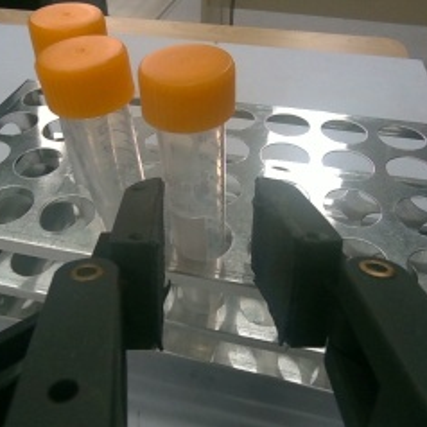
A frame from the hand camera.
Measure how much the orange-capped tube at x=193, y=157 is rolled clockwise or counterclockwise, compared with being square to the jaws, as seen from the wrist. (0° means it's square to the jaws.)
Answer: Counterclockwise by 7 degrees
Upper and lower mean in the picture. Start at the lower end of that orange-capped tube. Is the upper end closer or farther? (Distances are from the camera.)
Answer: Closer
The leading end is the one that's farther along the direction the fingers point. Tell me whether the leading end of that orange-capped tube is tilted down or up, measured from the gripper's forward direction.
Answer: Down
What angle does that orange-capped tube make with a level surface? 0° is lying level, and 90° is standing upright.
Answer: 85 degrees
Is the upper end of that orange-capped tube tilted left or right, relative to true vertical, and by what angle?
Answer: Left by 4 degrees
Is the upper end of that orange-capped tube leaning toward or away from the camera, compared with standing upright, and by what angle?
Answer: Toward the camera by 3 degrees
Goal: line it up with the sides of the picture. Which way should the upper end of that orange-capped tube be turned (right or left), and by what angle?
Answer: Turn it right by 5 degrees
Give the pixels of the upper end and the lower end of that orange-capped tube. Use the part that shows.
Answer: x=183, y=44 and x=202, y=261
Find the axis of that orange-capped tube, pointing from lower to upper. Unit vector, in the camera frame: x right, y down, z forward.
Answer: x=-0.03, y=-0.65, z=-0.76
